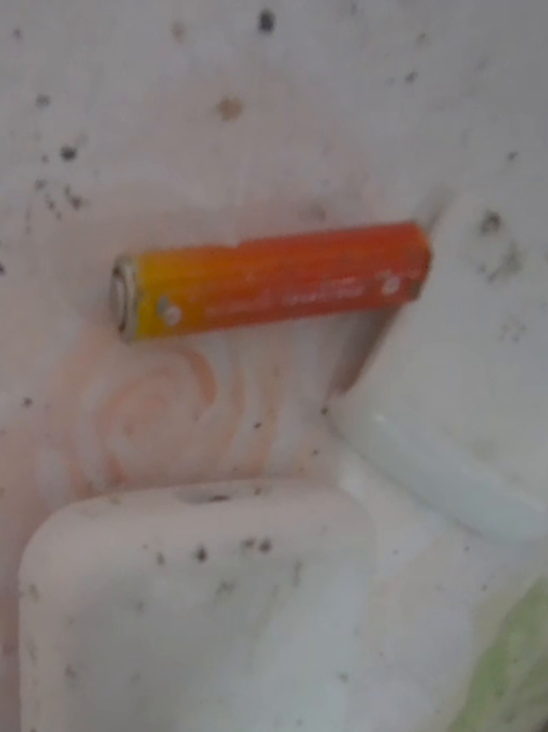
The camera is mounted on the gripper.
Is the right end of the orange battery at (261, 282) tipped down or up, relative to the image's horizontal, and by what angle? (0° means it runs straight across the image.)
8 degrees up
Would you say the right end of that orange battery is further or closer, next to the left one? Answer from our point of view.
further
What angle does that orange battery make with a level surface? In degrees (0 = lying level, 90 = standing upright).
1 degree
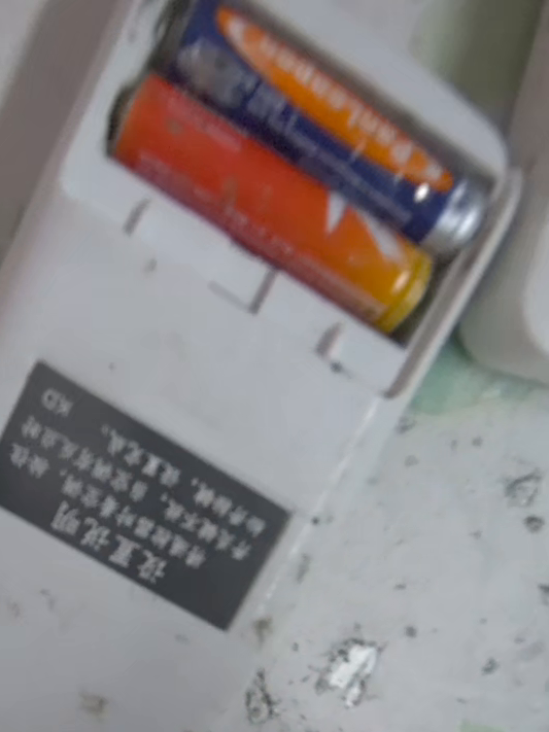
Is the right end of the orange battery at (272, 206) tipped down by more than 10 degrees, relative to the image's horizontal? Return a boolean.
true
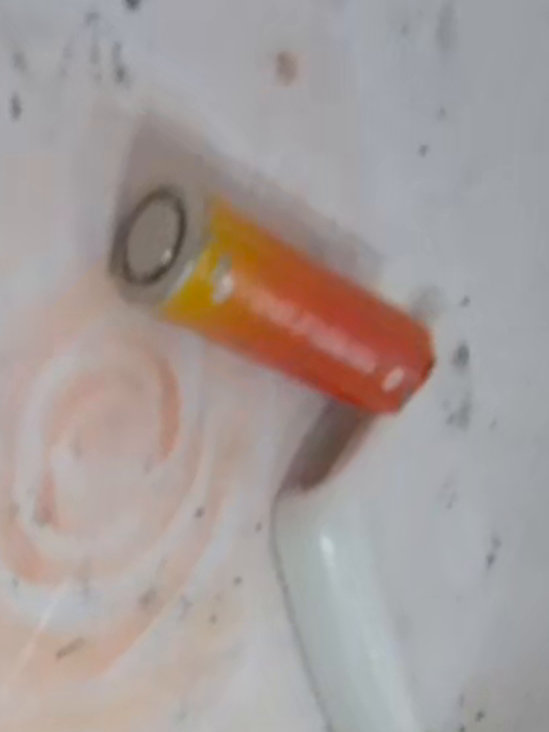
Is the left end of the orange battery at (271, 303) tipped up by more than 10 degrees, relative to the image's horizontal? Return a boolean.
true
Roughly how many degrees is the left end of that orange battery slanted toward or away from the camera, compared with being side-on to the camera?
49 degrees toward
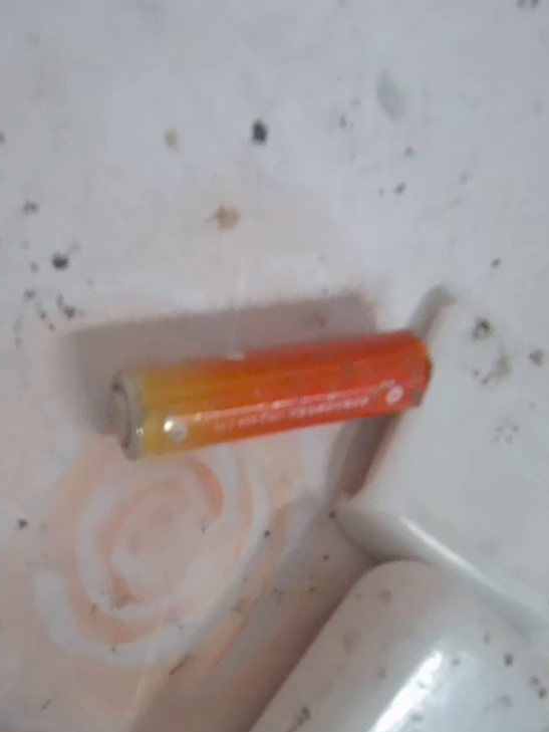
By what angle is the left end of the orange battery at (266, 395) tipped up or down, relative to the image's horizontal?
11 degrees down
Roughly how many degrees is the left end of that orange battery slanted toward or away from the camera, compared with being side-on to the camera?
29 degrees toward
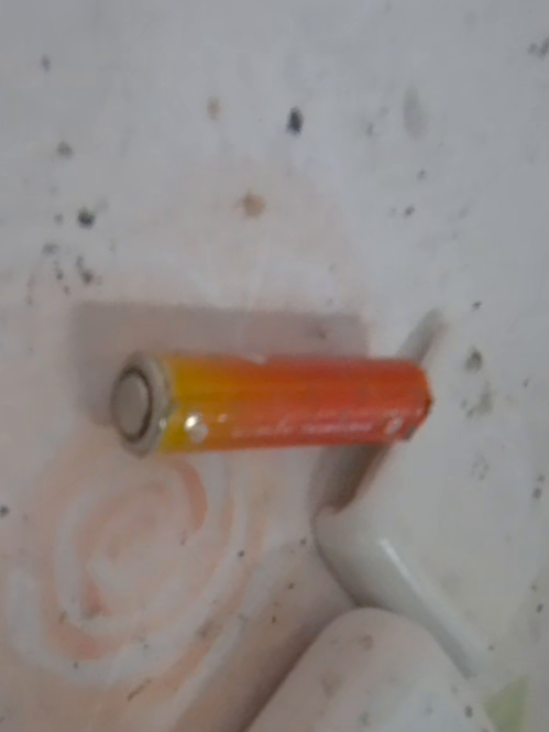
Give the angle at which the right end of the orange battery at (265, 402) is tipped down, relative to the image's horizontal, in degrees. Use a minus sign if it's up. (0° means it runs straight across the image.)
-2
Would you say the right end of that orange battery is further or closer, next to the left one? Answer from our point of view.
further
